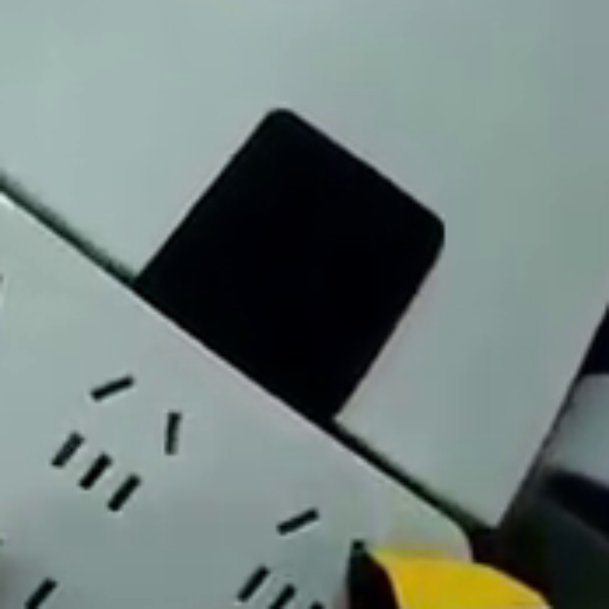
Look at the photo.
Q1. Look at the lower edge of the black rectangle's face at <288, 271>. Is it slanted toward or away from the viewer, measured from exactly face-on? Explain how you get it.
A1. Normal (right, down, forward): (0.25, -0.22, -0.94)
Result: Toward

